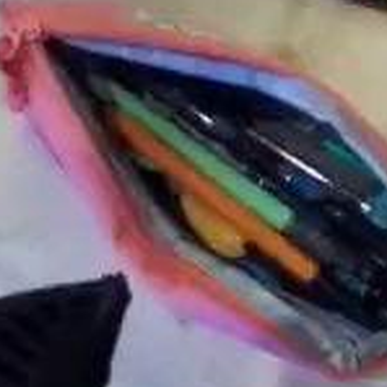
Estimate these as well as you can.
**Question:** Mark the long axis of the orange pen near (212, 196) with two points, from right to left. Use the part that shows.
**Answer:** (315, 276) and (107, 113)

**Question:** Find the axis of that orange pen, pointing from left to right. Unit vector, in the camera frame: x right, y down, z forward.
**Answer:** x=0.74, y=0.59, z=-0.32

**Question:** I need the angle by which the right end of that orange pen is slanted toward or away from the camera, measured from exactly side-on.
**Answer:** 18° toward the camera

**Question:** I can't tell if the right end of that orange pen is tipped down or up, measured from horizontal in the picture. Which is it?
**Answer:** down

